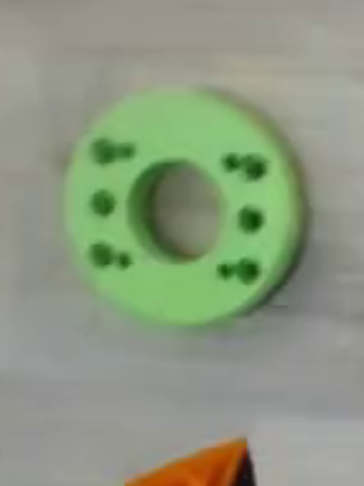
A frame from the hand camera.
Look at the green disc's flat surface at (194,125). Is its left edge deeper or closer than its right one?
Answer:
deeper
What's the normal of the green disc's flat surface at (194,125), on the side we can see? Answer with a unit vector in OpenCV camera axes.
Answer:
x=-0.35, y=0.04, z=-0.93
